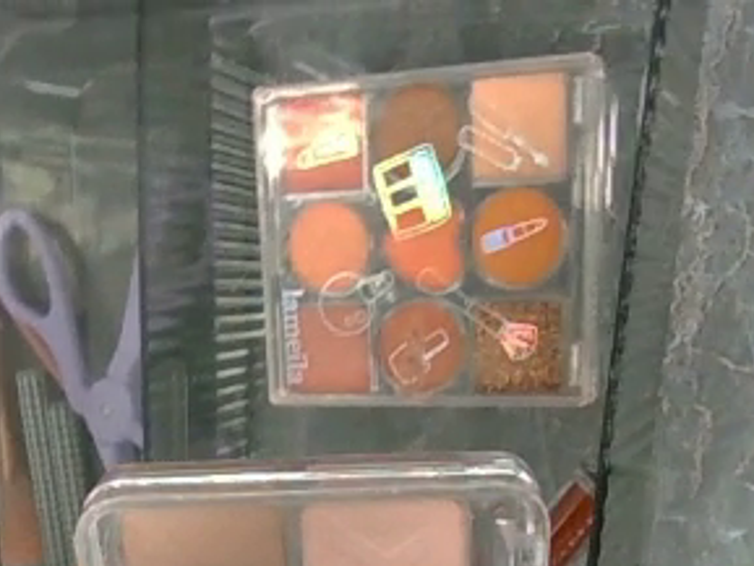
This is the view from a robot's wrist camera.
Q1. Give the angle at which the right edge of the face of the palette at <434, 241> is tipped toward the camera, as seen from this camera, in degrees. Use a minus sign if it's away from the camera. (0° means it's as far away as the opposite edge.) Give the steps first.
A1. Normal (right, down, forward): (-0.36, 0.02, -0.93)
Result: 18

